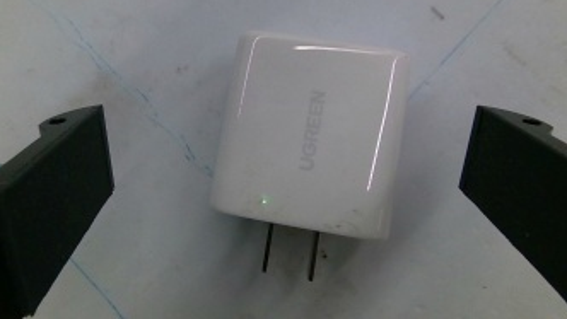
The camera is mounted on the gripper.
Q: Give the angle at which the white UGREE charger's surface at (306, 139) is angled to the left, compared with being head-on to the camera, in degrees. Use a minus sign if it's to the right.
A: -3
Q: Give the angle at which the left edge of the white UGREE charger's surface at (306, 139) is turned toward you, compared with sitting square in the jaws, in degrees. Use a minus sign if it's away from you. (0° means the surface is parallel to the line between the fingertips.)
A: -5
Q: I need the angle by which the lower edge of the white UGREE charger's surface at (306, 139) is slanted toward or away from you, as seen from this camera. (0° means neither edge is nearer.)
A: toward me by 4°
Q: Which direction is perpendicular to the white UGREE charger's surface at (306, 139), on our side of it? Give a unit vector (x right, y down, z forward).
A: (-0.01, -0.01, -1.00)
